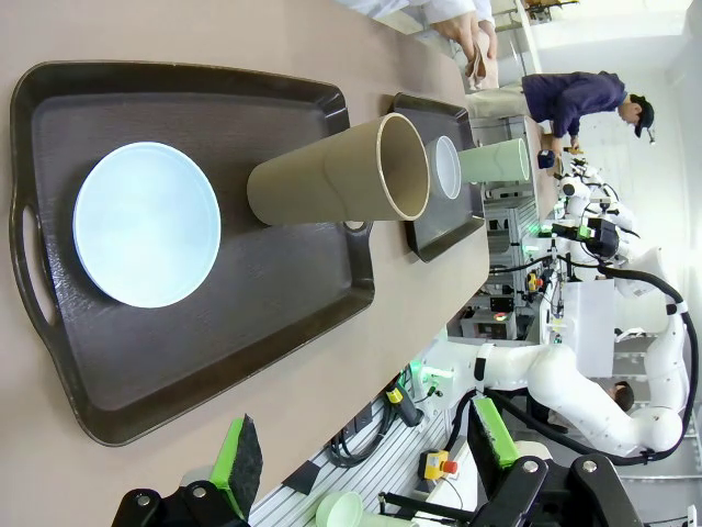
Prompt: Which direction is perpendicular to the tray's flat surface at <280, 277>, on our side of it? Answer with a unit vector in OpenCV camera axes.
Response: x=0.81, y=-0.03, z=-0.59

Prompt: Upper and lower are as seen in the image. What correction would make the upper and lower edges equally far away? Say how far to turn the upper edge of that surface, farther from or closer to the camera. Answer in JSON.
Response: {"turn": "none", "degrees": 0}

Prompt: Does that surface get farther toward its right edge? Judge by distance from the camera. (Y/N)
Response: Y

